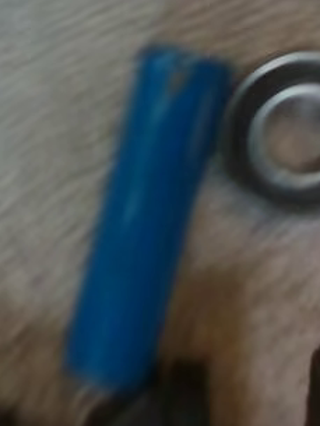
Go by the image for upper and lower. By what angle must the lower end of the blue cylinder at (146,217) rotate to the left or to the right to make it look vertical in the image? Turn it 14° to the right
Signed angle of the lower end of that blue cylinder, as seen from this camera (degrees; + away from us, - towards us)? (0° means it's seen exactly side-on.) 19
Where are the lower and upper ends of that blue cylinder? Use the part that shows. (103,388) and (188,51)
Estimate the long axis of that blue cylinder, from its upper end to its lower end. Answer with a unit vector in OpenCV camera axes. x=-0.24, y=0.92, z=0.30
